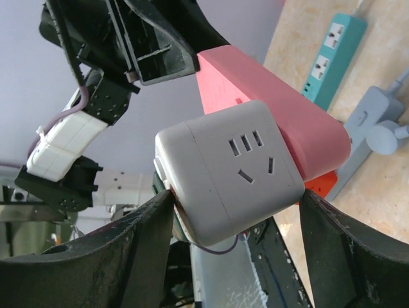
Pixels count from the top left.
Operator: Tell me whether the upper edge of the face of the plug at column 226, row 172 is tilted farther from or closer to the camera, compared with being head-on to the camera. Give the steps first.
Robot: Normal (right, down, forward): x=0.06, y=-0.26, z=-0.96
Result: Farther from the camera
